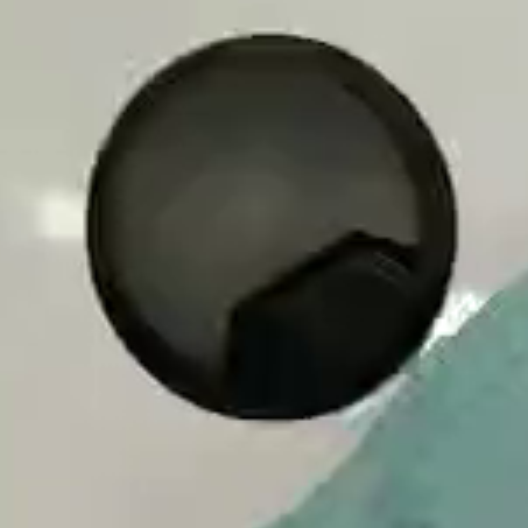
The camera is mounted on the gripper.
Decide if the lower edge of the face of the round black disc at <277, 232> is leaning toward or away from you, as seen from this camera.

toward

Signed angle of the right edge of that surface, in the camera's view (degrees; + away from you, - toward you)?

-19

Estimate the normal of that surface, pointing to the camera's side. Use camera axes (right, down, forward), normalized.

[-0.33, -0.28, -0.90]

